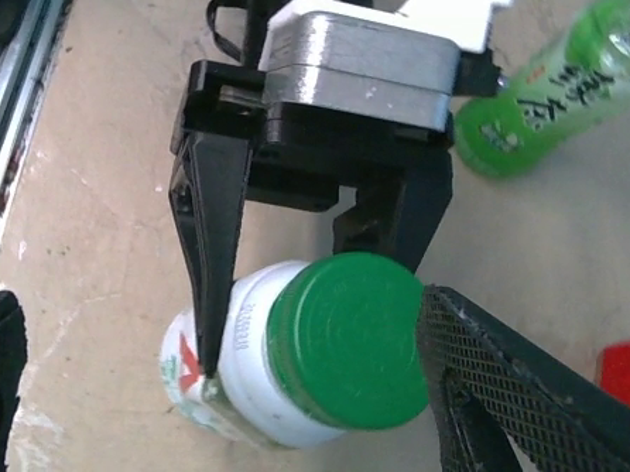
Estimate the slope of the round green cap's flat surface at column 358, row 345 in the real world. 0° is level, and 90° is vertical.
9°.
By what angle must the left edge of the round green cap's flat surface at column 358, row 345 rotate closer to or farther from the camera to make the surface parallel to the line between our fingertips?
Turn it farther from the camera by 11°.
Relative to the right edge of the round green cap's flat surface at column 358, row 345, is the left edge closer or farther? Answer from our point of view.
Closer.
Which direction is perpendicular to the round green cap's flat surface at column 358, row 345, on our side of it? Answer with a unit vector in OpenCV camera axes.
[0.34, -0.12, -0.93]
